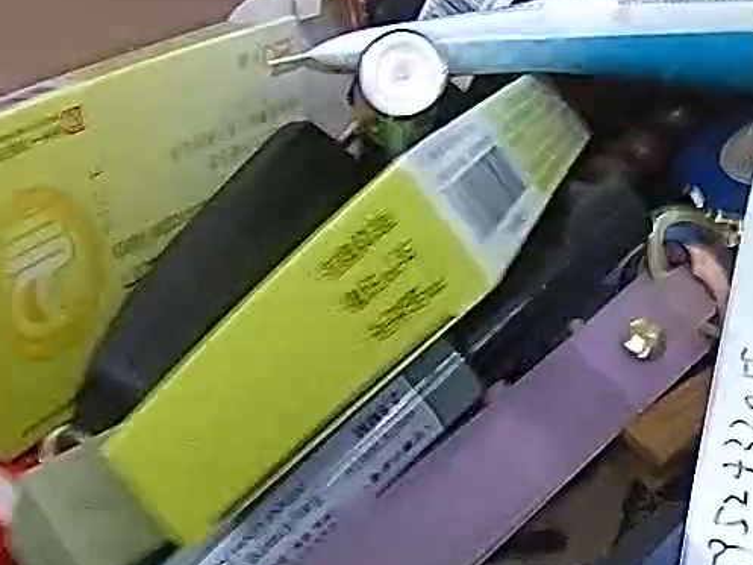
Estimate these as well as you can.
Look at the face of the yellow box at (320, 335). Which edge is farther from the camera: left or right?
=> The left edge.
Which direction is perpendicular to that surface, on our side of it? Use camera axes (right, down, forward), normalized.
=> [-0.31, 0.25, -0.92]
